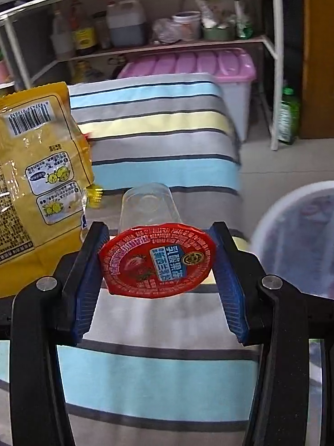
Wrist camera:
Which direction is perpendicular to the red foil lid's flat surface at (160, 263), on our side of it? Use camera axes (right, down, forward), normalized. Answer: [0.14, 0.56, -0.82]
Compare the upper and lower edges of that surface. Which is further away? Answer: the lower edge
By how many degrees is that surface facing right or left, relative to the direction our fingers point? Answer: right by 6°
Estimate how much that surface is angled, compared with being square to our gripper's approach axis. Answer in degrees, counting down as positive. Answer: 7
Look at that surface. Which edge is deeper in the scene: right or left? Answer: the right edge
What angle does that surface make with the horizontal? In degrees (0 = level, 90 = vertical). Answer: 75°
